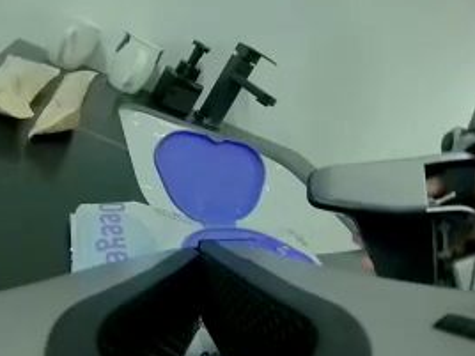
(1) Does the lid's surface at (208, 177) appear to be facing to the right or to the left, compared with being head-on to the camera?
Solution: Right
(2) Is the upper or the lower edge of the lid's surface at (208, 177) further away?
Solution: Upper
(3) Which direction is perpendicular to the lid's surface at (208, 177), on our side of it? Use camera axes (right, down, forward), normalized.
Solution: x=0.63, y=-0.23, z=-0.74
